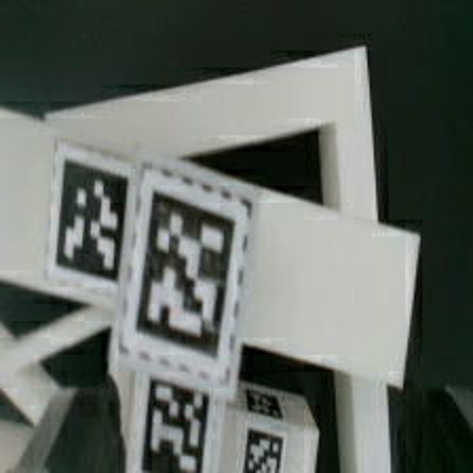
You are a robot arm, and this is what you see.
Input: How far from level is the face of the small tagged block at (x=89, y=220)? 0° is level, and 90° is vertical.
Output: 1 degree.
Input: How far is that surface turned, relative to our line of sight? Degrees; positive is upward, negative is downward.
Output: -2
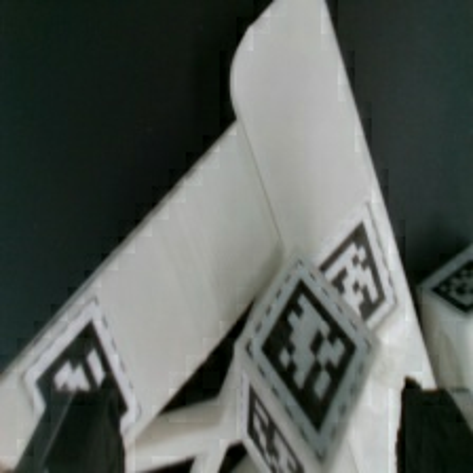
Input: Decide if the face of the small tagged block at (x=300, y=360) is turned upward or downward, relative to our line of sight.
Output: Upward.
